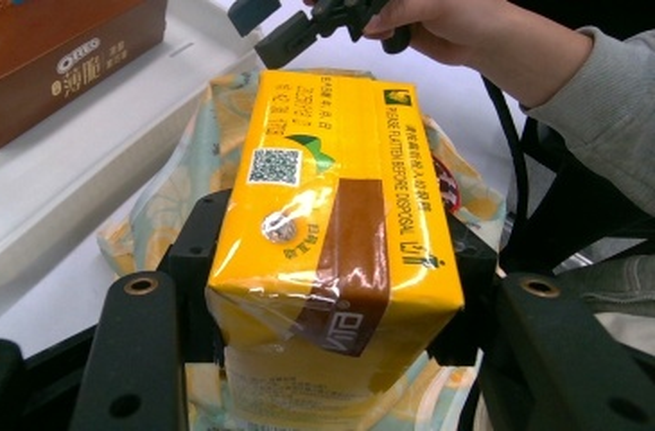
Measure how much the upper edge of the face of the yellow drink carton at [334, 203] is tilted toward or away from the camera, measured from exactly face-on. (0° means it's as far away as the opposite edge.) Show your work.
Normal (right, down, forward): [0.15, -0.60, -0.79]
Result: 39° away from the camera
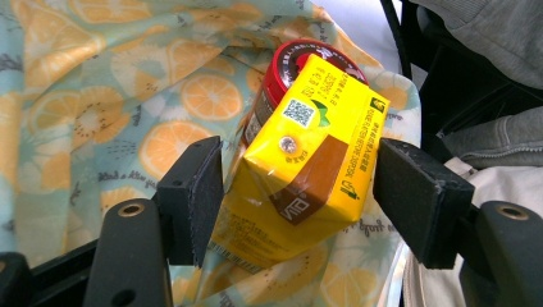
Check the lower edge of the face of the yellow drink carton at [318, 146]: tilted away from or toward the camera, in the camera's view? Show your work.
Normal (right, down, forward): [0.32, -0.48, -0.82]
Result: toward the camera
